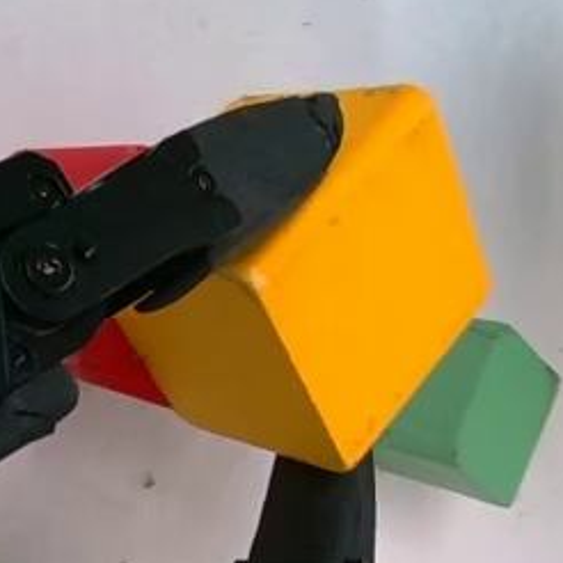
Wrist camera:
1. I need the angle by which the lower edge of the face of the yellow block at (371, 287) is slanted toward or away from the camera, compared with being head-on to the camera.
away from the camera by 7°
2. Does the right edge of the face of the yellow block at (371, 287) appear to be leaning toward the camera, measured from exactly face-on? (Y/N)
N
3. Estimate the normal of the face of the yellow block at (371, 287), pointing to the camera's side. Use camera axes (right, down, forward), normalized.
(0.71, 0.06, -0.70)
